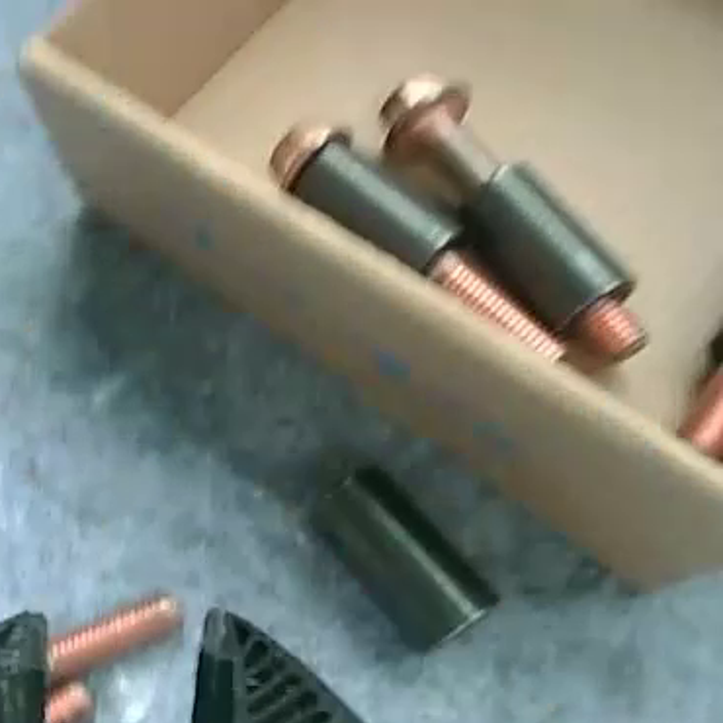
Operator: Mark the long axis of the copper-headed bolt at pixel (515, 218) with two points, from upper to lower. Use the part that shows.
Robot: (397, 87) and (636, 352)
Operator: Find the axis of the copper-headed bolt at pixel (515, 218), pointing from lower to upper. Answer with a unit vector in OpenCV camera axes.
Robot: x=-0.55, y=-0.76, z=0.36
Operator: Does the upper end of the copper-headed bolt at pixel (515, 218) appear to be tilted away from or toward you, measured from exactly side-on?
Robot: away
